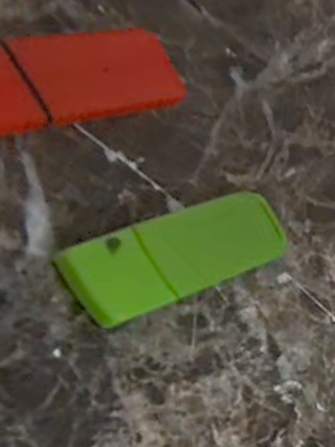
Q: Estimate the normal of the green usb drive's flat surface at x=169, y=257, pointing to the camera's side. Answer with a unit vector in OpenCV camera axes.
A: x=0.49, y=-0.28, z=-0.82
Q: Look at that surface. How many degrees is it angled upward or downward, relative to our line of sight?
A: 17° up
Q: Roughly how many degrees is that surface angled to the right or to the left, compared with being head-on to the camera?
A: 30° right
